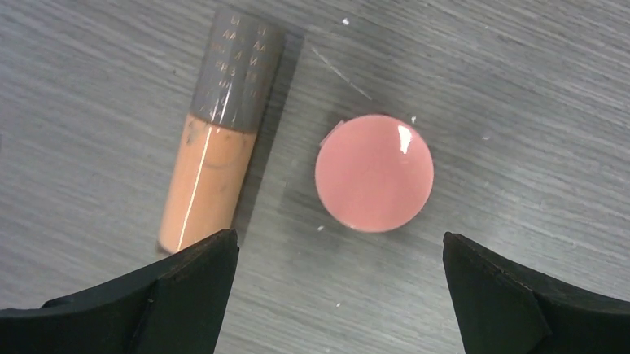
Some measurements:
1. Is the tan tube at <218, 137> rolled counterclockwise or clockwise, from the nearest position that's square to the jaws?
clockwise
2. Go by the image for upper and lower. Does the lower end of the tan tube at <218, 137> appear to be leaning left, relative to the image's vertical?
yes
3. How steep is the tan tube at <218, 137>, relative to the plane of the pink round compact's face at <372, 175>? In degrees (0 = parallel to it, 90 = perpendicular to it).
1°
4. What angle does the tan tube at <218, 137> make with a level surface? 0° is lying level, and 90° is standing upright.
1°
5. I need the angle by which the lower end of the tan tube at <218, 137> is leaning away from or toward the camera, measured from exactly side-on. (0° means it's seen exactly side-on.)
12° away
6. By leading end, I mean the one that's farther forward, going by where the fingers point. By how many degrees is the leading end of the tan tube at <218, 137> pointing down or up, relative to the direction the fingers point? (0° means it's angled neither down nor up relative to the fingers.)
55° up
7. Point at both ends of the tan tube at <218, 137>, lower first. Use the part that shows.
<191, 256> and <247, 13>
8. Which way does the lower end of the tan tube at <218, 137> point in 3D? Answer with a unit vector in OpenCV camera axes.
[-0.29, 0.93, 0.22]
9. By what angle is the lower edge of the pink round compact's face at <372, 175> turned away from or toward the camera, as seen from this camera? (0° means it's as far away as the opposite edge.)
9° away
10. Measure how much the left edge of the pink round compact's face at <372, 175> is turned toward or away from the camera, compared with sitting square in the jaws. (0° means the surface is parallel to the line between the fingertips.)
3° away
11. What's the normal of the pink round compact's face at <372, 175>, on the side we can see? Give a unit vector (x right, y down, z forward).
[-0.13, 0.16, -0.98]
